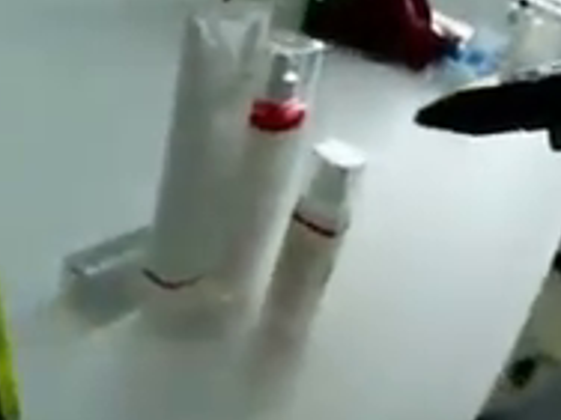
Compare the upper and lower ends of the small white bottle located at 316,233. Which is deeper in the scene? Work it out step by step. Ends: lower 282,322; upper 347,143
Axis, upper to lower (right, down, forward): x=-0.29, y=0.86, z=0.41
Result: lower
